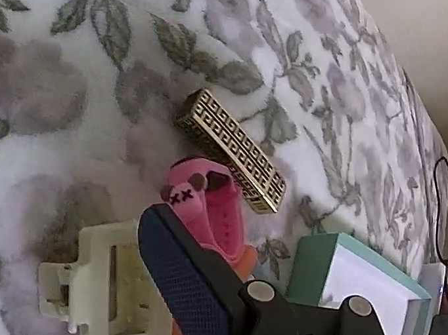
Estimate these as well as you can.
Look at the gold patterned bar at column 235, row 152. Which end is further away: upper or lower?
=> The lower end
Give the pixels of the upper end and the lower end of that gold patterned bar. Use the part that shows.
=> column 185, row 98 and column 281, row 208
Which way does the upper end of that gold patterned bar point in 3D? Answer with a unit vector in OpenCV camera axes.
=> x=-0.62, y=-0.63, z=-0.47
